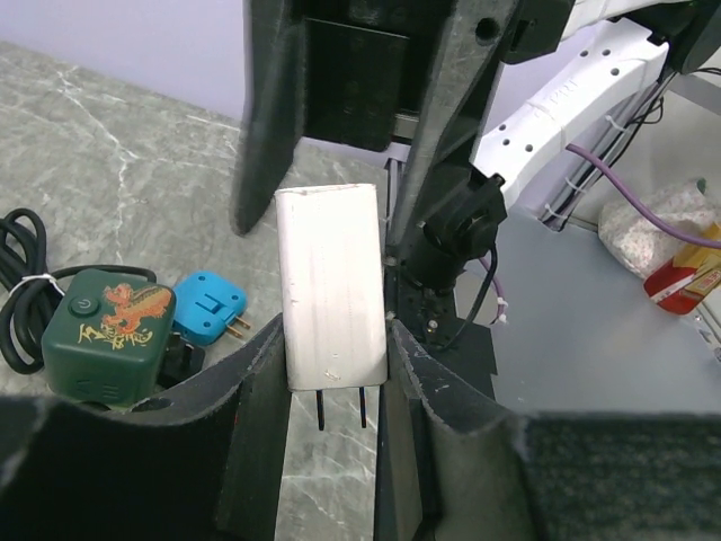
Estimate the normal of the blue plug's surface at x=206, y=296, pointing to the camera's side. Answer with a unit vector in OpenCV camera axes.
[0.33, -0.71, -0.63]
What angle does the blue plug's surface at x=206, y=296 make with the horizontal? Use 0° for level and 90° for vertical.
1°.
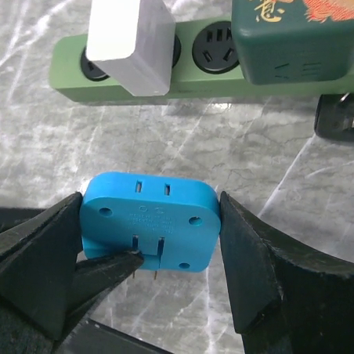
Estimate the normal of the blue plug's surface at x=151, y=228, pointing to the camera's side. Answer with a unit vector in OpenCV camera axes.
[-0.02, 0.73, -0.68]
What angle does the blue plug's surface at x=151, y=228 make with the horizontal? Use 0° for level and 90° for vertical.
44°.
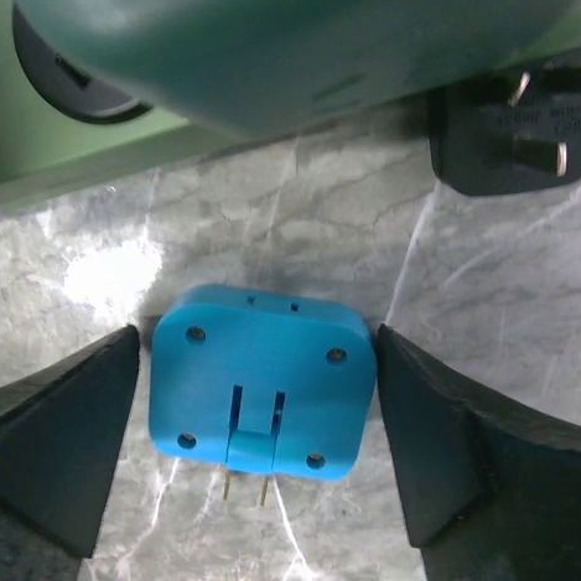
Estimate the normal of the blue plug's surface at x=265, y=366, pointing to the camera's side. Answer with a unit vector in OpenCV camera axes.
[-0.01, 0.34, -0.94]
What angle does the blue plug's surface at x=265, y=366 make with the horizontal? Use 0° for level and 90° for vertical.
2°.
